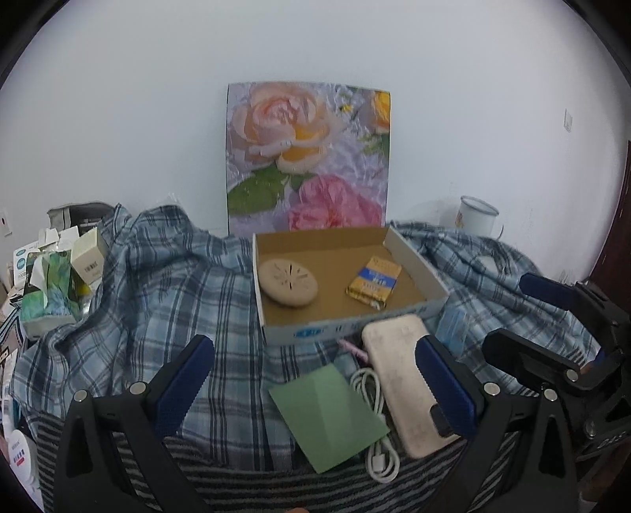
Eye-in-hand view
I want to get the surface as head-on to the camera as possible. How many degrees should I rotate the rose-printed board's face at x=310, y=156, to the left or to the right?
Turn it 8° to the left
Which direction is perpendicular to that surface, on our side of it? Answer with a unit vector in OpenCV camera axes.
x=0.16, y=0.33, z=-0.93
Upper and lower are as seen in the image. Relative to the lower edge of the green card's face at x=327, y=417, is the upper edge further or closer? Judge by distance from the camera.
Further
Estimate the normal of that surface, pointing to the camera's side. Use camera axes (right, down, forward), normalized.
x=-0.03, y=-0.90, z=-0.44
